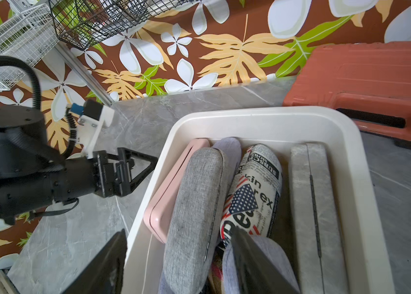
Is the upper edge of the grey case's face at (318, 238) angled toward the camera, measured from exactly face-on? no
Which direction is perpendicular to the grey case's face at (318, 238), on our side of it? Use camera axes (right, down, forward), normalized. x=-0.34, y=-0.51, z=-0.79
